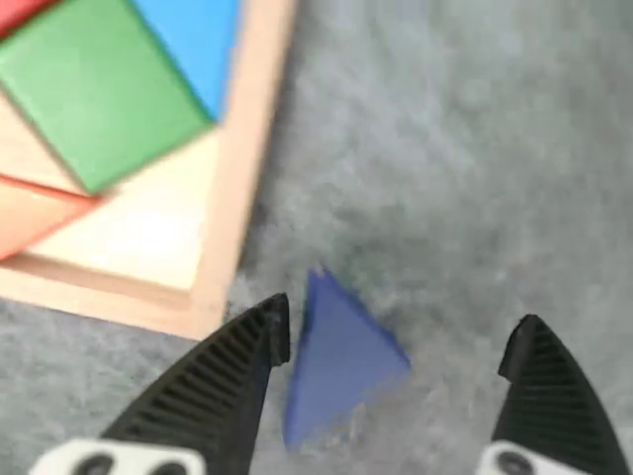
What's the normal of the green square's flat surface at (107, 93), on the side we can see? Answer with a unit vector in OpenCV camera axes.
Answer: (0.07, 0.38, -0.92)
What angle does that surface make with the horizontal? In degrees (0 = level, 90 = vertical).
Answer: 1 degree
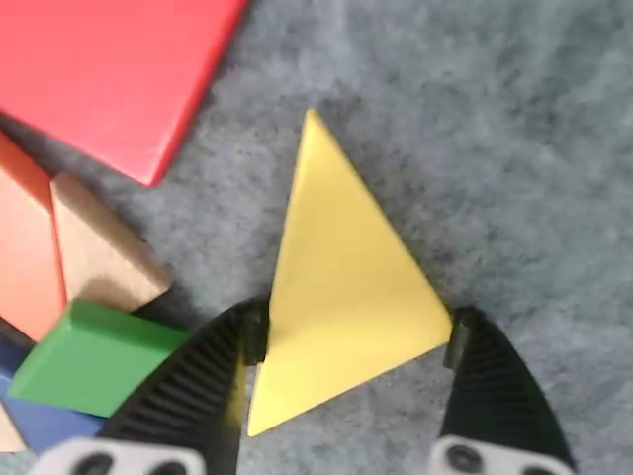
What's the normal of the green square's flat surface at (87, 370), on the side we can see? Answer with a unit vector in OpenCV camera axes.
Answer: (0.13, 0.61, -0.78)
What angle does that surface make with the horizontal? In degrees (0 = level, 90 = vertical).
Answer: 12 degrees
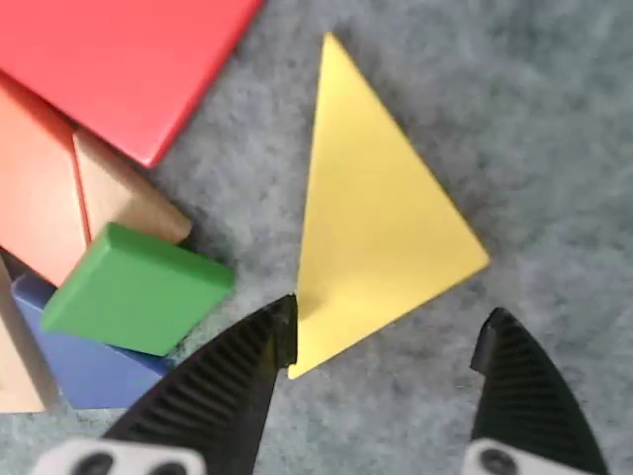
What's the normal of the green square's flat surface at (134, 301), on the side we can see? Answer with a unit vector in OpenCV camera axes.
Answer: (0.21, 0.67, -0.71)
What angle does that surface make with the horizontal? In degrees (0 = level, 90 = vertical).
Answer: 21 degrees
